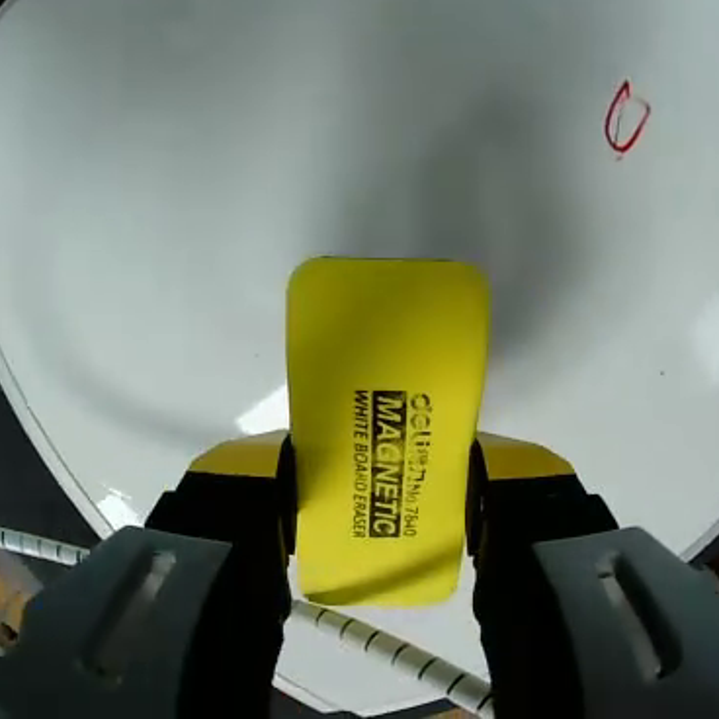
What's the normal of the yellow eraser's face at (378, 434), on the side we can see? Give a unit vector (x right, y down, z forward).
[-0.03, 0.20, -0.98]
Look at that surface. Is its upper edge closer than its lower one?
yes
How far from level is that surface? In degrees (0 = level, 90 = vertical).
3 deg
